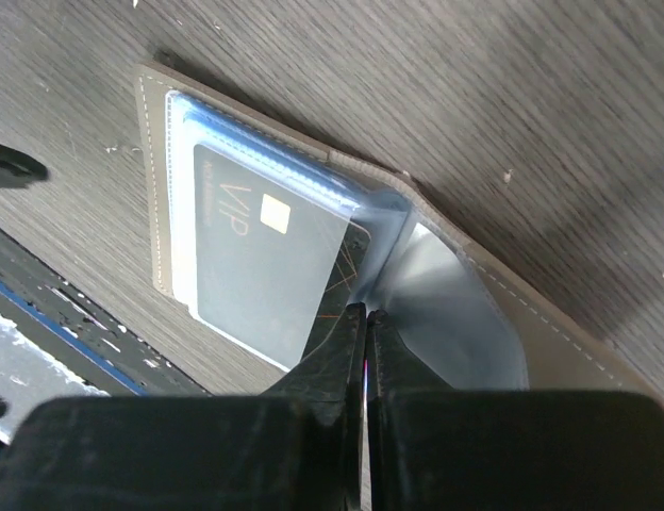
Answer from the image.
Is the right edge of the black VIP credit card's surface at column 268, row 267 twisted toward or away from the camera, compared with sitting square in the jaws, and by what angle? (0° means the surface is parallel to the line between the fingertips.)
Toward the camera by 22°
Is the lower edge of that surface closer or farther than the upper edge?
Farther
